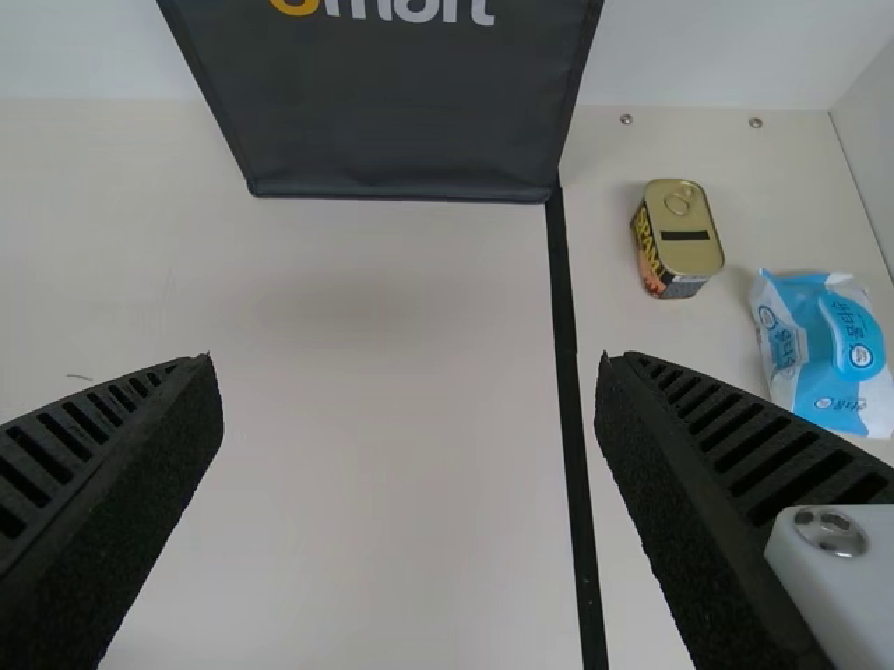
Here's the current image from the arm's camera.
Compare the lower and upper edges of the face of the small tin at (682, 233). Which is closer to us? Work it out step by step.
Normal (right, down, forward): x=-0.02, y=-0.42, z=-0.91
Result: Lower
